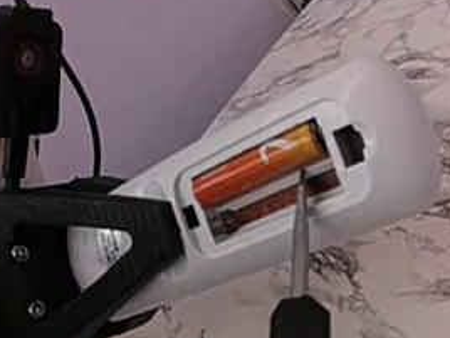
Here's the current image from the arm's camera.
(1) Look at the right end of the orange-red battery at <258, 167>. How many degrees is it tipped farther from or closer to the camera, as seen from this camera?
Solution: Closer by 30°
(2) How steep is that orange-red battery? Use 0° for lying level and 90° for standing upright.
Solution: 2°
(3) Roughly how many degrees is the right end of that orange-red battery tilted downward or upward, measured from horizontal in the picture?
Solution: Up by 25°
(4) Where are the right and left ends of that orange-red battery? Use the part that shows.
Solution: <321, 138> and <196, 196>
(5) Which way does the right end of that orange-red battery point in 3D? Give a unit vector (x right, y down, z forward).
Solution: [0.76, -0.37, -0.54]
